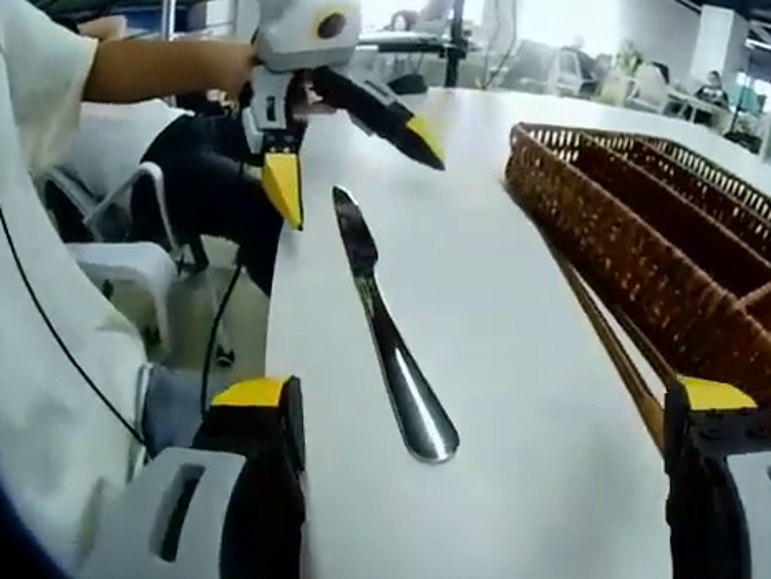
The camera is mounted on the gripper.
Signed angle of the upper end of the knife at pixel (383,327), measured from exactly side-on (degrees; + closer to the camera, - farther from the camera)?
-50
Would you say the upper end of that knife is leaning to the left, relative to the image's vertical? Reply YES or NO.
YES
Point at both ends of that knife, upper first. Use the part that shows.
(340,186) and (440,463)
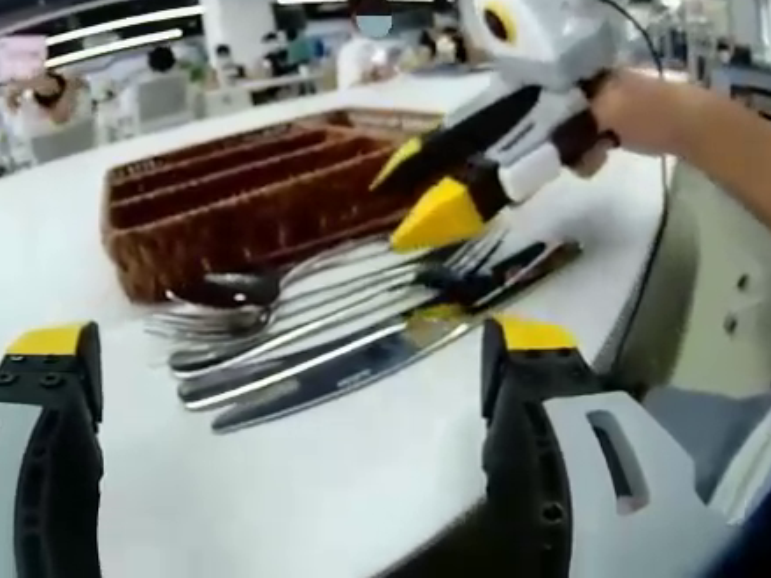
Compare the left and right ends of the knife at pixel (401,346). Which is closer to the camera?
left
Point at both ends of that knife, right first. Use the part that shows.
(578,242) and (206,410)
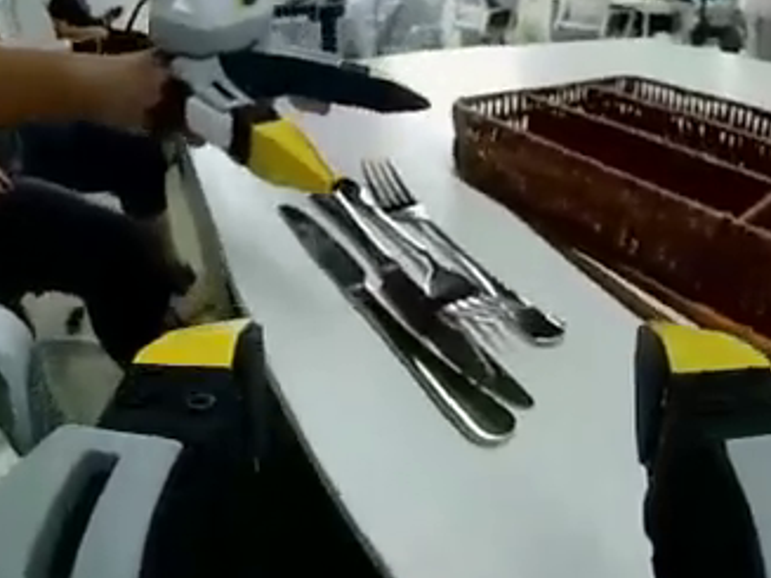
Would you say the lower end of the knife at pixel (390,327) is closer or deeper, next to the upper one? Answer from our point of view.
closer
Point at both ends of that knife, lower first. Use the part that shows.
(503,442) and (287,202)
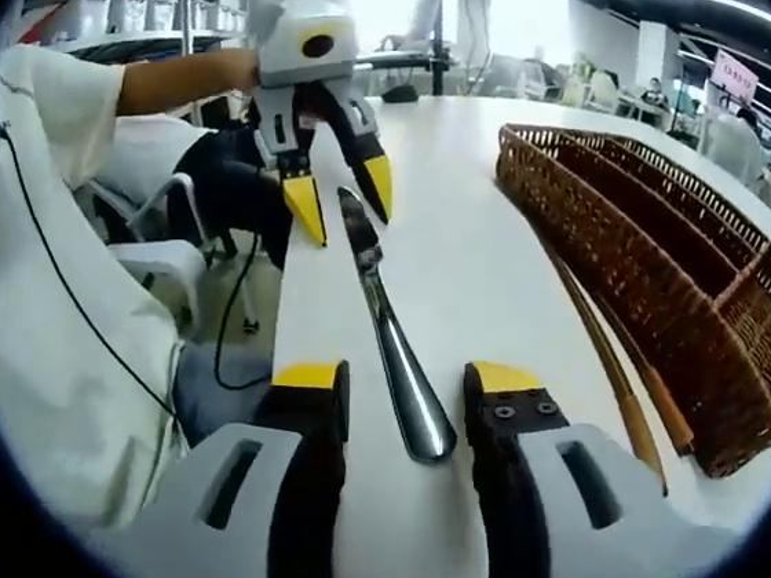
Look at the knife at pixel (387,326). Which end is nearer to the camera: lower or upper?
lower
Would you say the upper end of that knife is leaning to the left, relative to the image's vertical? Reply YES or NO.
YES
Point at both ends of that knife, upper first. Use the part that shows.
(346,185) and (435,462)
